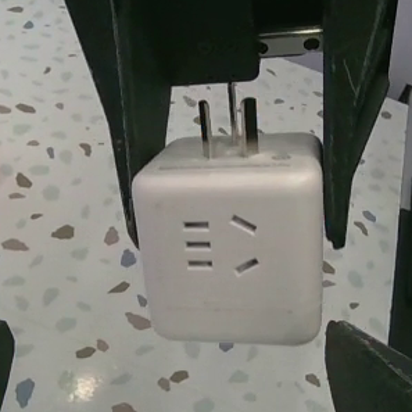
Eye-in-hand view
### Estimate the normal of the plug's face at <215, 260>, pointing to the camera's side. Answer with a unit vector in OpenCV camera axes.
(-0.20, 0.31, -0.93)

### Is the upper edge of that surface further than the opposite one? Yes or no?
no

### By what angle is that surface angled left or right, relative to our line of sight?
left by 12 deg

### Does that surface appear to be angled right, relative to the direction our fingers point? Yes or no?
no

